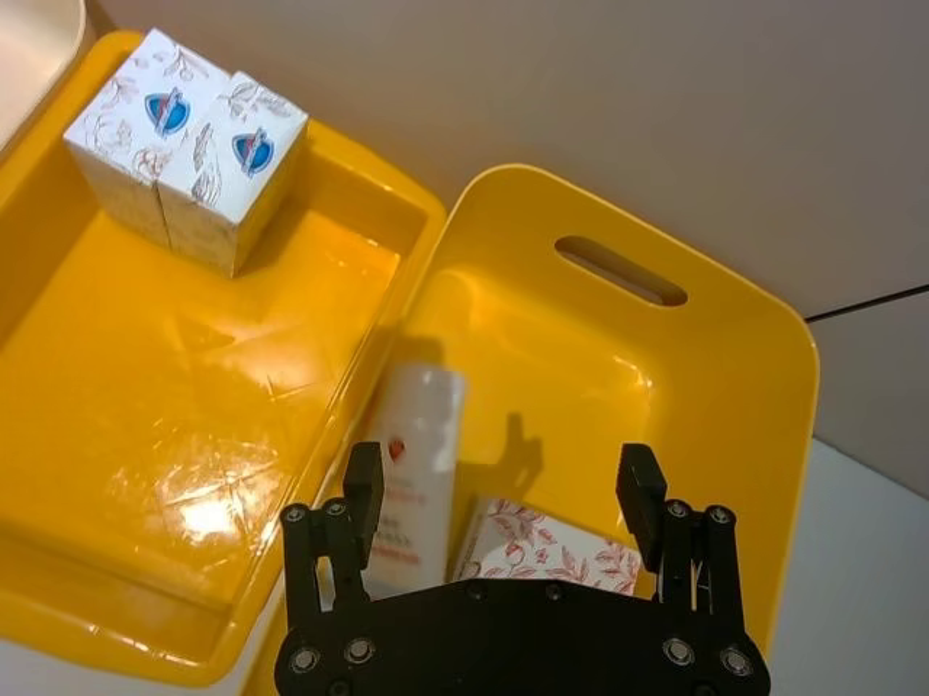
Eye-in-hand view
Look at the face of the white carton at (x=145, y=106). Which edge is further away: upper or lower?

The upper edge

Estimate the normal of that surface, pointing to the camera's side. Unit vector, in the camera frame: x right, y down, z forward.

x=0.34, y=-0.12, z=-0.93

